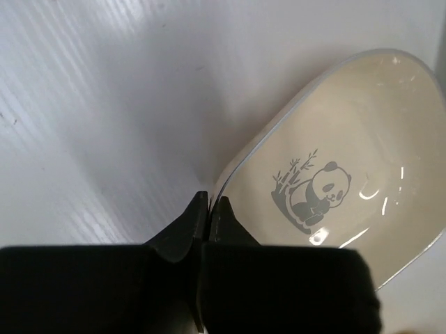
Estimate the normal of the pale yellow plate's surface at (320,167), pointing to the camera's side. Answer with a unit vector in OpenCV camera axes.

[0.21, 0.38, -0.90]

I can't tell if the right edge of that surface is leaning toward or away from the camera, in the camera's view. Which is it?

Away.

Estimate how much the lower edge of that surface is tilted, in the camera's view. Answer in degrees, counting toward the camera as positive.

-26

